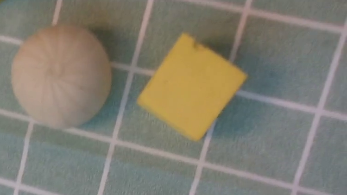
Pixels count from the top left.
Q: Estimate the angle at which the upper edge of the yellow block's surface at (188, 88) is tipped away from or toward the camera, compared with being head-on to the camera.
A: 4 degrees away from the camera
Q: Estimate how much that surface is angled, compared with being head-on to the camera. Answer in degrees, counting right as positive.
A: 5
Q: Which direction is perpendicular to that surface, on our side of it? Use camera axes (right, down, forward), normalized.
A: (0.06, -0.06, -1.00)
